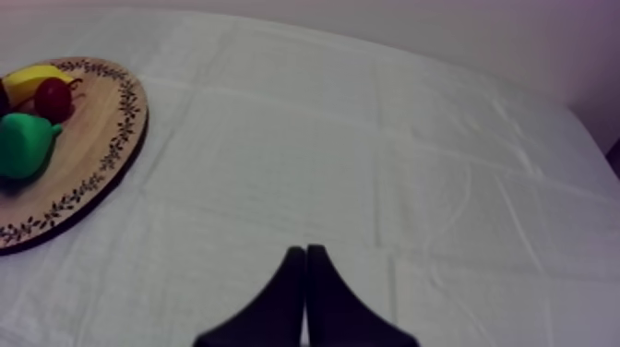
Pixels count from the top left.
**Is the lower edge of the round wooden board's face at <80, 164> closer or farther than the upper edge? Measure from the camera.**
closer

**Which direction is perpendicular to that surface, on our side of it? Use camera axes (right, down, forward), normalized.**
[0.19, -0.68, -0.71]

